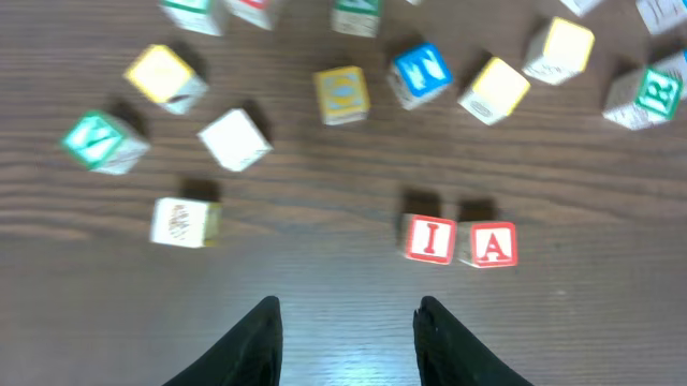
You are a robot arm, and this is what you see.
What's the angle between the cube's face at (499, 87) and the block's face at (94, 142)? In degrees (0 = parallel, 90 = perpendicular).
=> 1 deg.
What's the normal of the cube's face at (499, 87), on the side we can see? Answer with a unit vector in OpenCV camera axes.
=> [0.02, -0.03, -1.00]
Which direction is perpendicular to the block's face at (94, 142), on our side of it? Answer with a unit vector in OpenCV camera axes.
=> [0.02, -0.04, -1.00]
